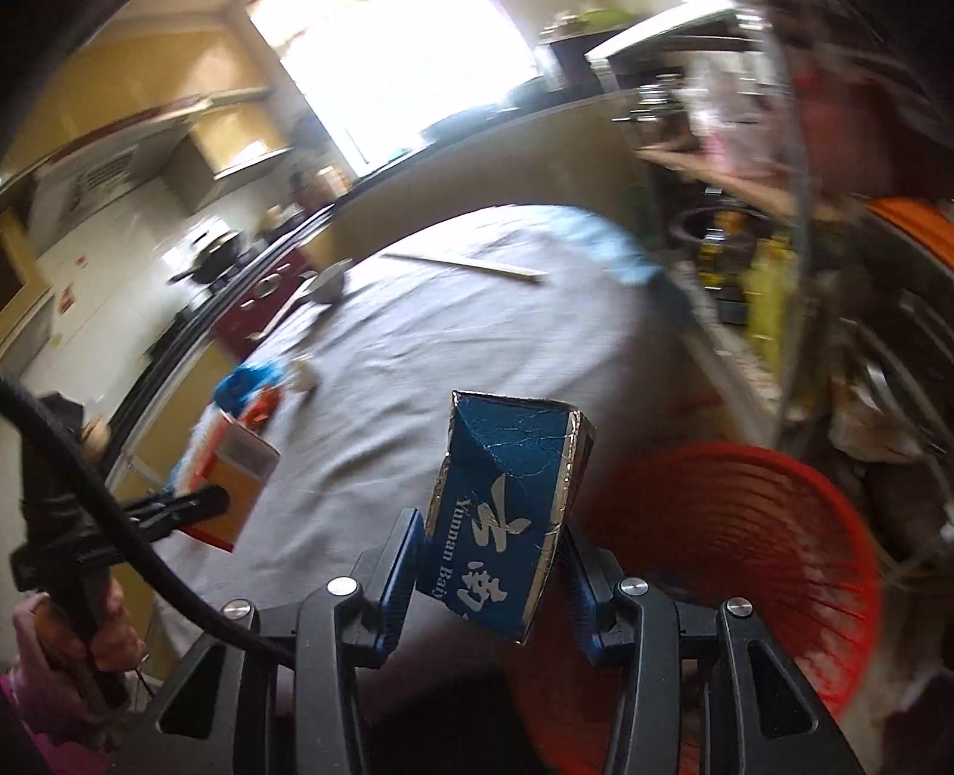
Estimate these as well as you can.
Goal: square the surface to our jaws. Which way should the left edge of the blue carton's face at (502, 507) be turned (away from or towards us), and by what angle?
Turn it 26 deg towards us.

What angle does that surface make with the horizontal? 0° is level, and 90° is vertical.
28 deg.

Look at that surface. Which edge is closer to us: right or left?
The right edge.

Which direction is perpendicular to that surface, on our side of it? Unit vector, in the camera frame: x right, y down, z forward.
x=-0.45, y=-0.26, z=-0.85

